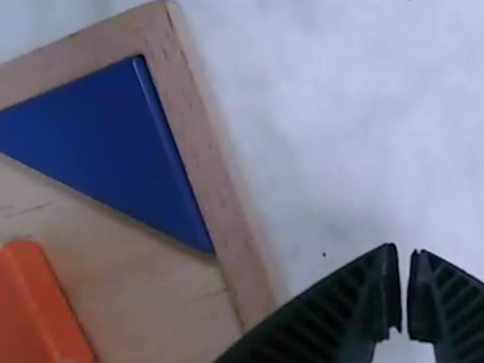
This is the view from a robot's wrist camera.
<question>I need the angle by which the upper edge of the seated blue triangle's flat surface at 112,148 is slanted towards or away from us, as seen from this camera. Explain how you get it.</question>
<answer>Normal (right, down, forward): [-0.39, 0.09, -0.92]
Result: 3° towards us</answer>
